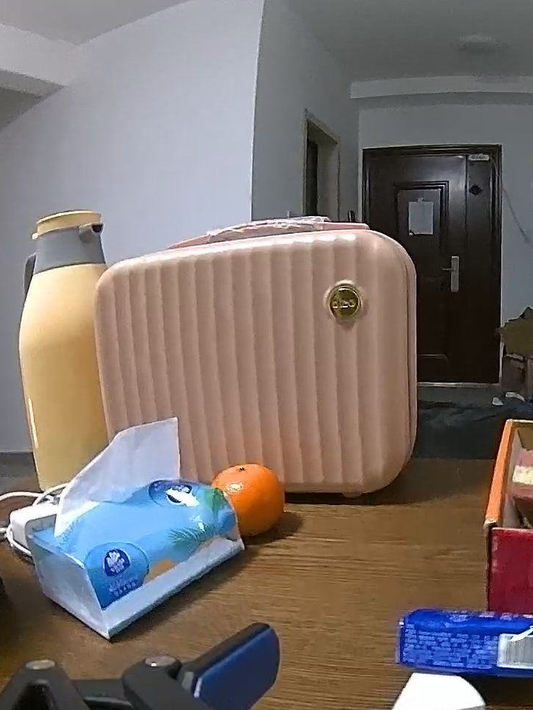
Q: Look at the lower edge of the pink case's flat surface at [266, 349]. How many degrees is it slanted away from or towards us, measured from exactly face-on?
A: Away by 8 deg.
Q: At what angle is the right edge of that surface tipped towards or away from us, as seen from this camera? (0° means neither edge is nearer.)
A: Towards by 20 deg.
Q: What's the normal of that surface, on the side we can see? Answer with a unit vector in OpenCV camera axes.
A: x=-0.34, y=0.14, z=-0.93
